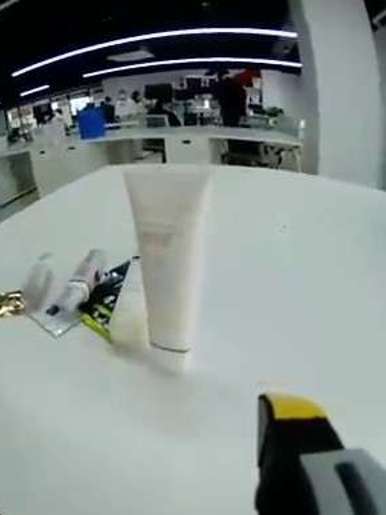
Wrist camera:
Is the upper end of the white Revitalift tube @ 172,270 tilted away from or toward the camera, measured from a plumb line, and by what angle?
away by 4 degrees
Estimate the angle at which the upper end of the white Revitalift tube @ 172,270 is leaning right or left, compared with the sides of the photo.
0 degrees
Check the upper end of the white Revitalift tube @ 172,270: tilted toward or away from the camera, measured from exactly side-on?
toward
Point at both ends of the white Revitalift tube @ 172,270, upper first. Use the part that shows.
169,168 and 170,371
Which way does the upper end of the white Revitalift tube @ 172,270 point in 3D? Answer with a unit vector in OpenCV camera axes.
(0.02, -0.90, -0.44)
